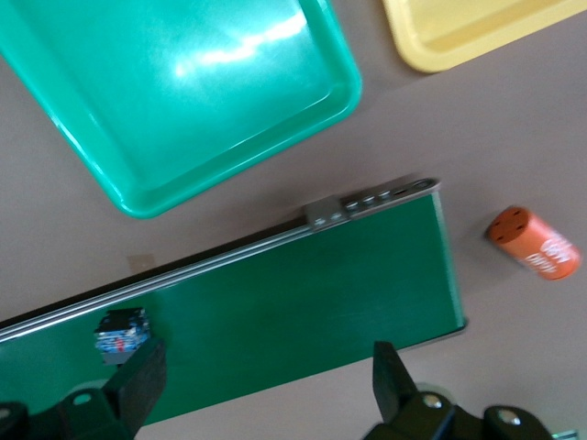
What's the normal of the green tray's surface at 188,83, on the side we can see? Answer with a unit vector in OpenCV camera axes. [0.03, 0.37, -0.93]
